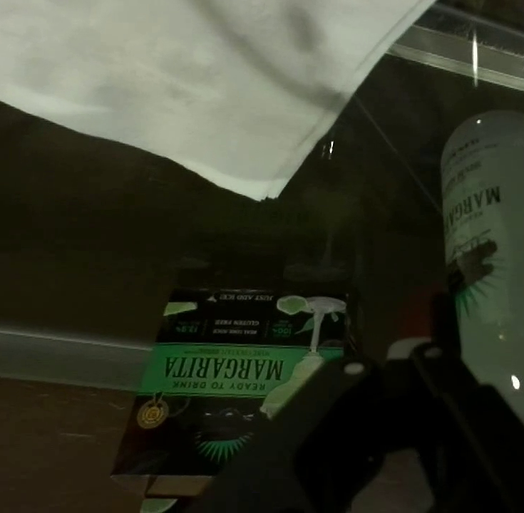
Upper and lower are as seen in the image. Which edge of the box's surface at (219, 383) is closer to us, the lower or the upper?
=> The lower edge.
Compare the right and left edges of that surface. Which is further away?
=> The left edge.
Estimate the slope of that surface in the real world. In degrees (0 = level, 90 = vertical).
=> 87°.
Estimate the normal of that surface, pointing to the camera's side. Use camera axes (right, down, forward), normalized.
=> [-0.20, -0.55, -0.81]
